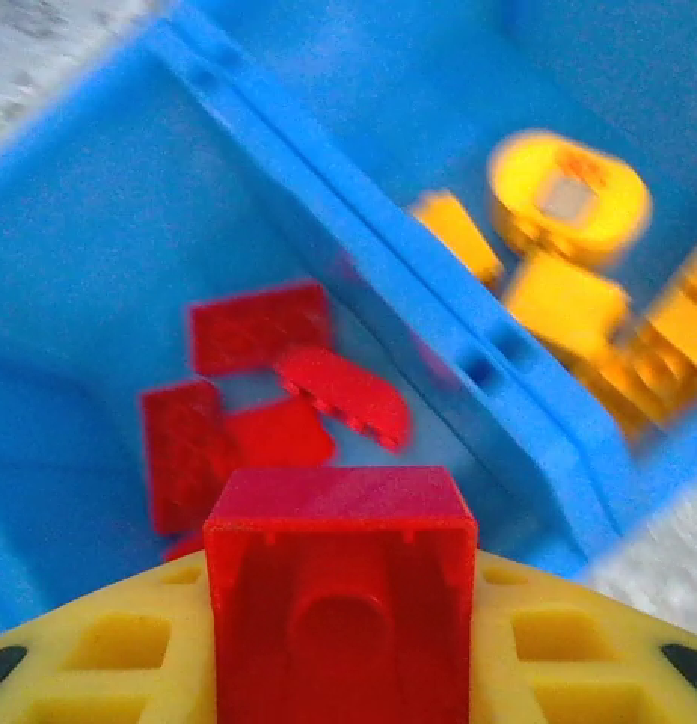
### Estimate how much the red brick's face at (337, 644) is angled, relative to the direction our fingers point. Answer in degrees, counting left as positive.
1

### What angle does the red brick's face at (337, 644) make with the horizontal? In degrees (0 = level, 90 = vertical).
15 degrees

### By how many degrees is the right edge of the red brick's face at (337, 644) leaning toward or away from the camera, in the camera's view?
1 degree toward

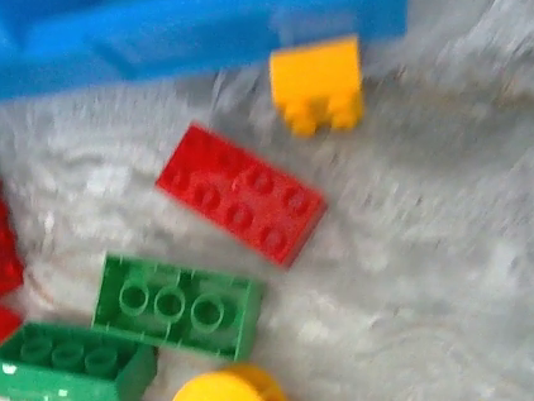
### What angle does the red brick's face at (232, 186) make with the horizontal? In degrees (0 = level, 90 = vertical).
2 degrees

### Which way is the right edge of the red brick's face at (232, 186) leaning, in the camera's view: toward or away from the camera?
toward

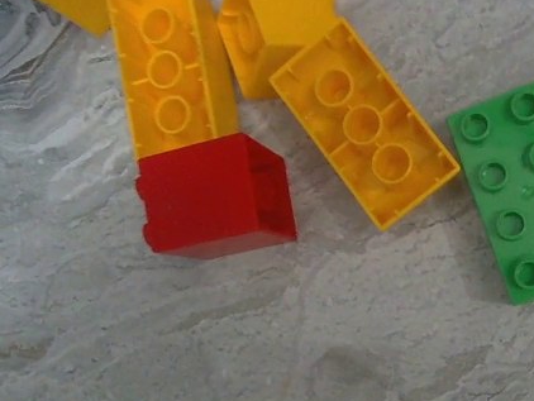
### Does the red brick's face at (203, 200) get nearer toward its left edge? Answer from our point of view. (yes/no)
no

